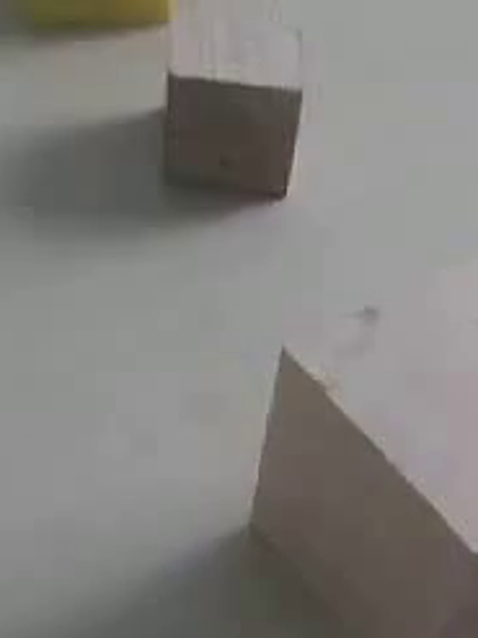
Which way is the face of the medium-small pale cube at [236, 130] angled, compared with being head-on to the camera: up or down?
Down
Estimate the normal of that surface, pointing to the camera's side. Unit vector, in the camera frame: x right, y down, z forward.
(-0.03, 0.68, -0.74)
